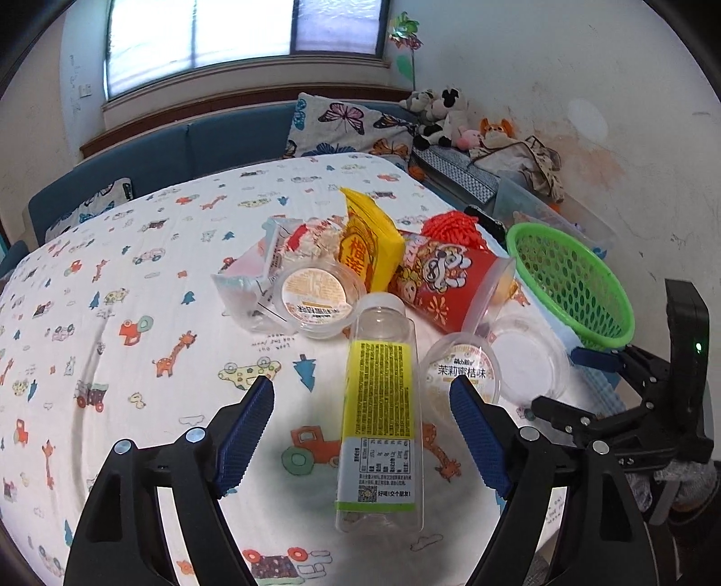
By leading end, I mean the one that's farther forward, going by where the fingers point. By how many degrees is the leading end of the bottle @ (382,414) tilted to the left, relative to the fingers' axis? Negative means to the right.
-4
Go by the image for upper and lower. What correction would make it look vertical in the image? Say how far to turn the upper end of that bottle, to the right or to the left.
turn it left by 1 degree
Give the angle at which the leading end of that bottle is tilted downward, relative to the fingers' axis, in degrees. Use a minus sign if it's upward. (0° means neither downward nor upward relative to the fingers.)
-30
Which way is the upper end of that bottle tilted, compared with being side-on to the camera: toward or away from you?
away
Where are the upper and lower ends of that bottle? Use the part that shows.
(382,292) and (378,533)
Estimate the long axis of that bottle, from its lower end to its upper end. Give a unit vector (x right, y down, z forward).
[0.05, -0.67, 0.74]
